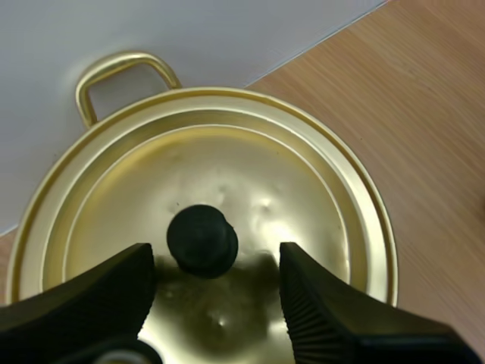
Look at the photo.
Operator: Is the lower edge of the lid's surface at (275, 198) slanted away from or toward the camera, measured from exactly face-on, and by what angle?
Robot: Toward by 18 deg
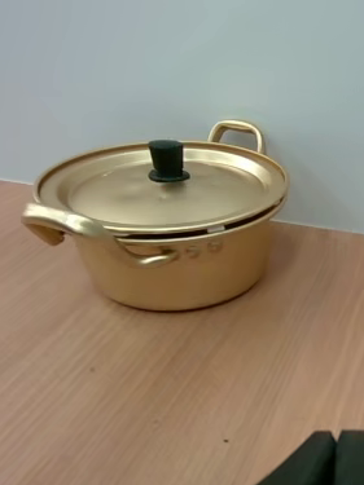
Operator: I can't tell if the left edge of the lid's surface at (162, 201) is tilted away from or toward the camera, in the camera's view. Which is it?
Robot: Away
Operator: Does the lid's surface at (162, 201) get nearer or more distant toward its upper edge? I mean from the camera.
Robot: More distant
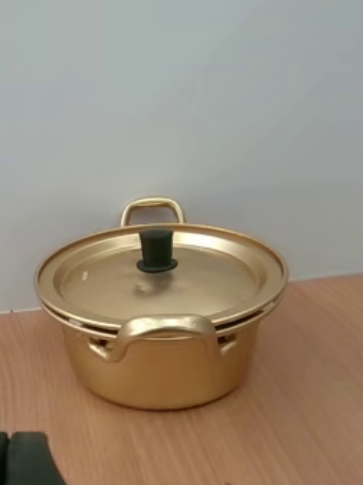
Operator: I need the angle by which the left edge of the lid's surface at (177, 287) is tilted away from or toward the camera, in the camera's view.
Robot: 0 deg
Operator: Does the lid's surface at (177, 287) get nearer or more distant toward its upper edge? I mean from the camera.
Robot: More distant
